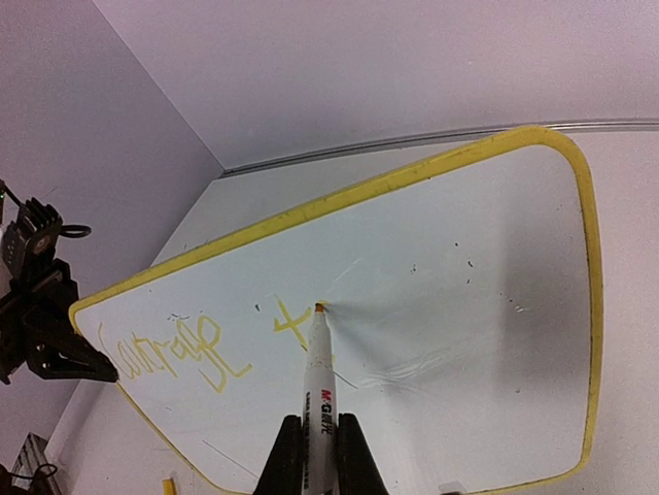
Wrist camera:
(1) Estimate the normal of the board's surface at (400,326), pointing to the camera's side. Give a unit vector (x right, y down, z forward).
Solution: (-0.24, 0.41, -0.88)
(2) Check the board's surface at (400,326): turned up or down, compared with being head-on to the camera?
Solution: Down
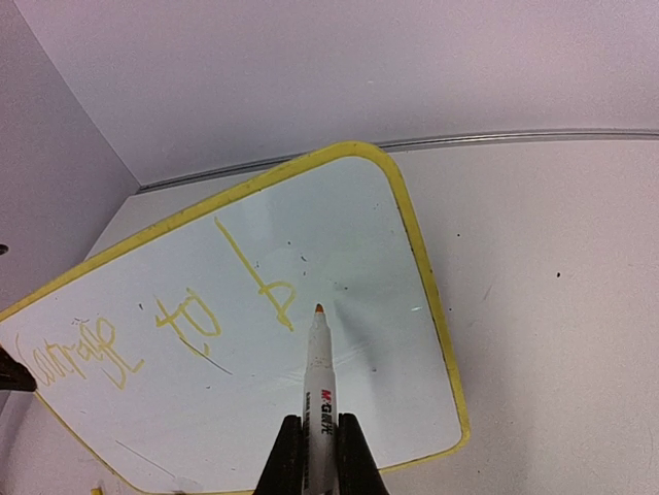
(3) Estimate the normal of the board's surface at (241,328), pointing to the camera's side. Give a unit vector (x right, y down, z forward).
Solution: (-0.03, 0.38, -0.92)
